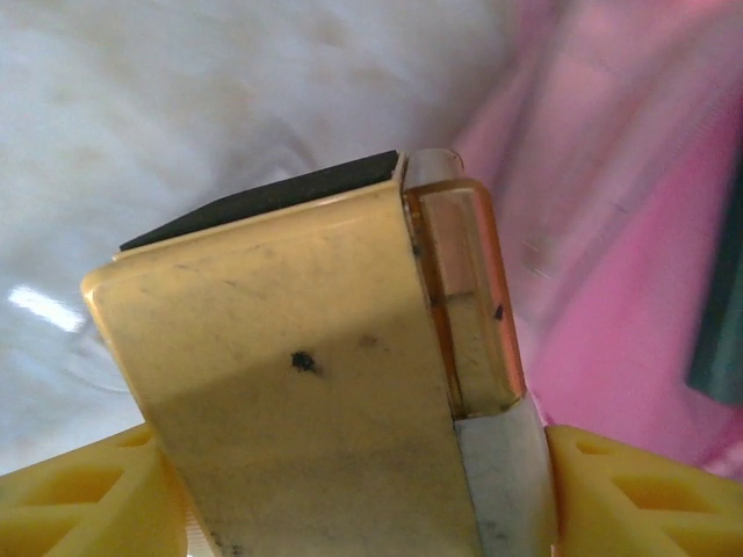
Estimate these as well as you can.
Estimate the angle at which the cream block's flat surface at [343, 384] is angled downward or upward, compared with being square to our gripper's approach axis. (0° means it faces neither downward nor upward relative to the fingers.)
7° upward
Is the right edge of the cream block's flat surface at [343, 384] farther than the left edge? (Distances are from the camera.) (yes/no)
No
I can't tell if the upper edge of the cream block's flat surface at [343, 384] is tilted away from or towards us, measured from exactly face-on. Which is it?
Towards us
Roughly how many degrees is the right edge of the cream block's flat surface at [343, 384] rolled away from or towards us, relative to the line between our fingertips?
6° towards us
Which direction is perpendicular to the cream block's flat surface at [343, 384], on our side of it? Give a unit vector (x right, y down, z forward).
x=-0.09, y=0.31, z=-0.95
